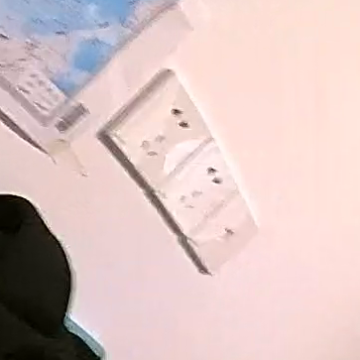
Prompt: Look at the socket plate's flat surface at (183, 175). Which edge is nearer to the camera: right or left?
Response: The left edge.

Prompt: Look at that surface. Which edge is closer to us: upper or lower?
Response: The upper edge.

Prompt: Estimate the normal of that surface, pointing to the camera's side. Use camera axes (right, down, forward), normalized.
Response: (0.60, 0.52, -0.61)

